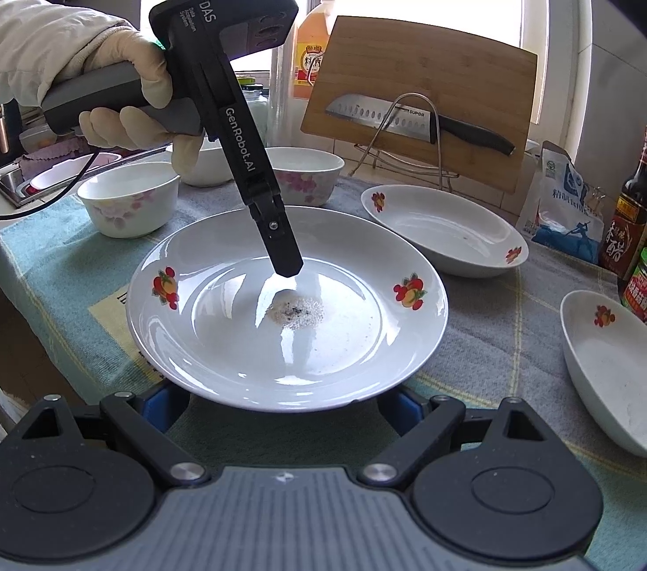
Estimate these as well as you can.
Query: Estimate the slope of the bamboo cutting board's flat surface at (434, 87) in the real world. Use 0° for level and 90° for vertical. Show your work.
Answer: Normal (right, down, forward): (-0.40, 0.10, -0.91)
Up: (0.11, -0.80, -0.58)
Result: 66 degrees
